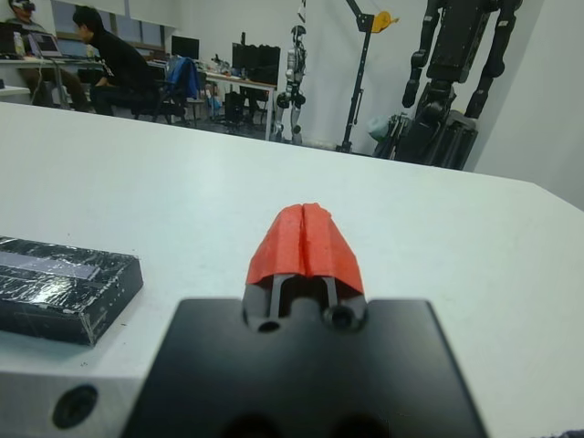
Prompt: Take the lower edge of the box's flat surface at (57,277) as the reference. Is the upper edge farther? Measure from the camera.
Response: yes

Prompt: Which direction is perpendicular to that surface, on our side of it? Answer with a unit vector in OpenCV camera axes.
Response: [0.11, -0.88, -0.45]

